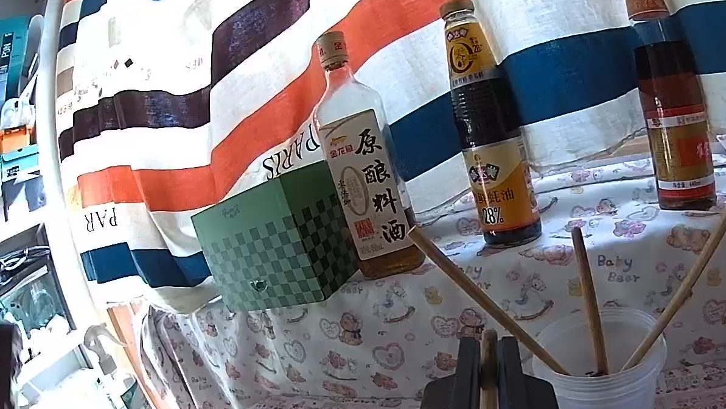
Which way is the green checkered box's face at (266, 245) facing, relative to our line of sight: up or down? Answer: down
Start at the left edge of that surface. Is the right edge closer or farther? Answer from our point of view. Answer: closer
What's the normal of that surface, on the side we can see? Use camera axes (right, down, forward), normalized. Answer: [-0.44, 0.27, -0.85]
